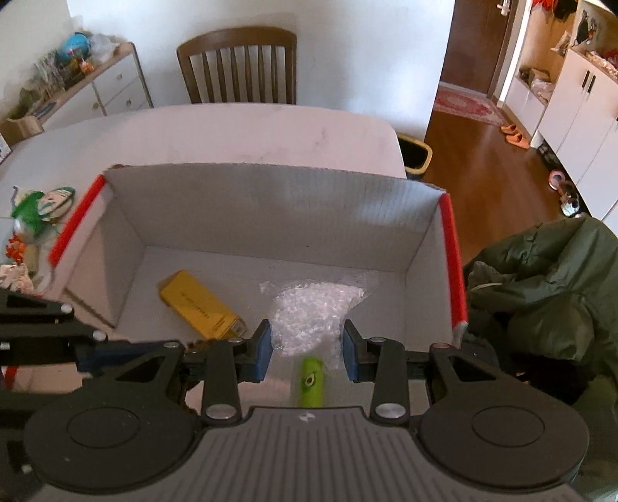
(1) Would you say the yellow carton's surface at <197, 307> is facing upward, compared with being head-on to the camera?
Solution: Yep
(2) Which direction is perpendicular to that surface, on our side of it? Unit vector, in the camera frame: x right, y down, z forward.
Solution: x=-0.02, y=-0.54, z=-0.84
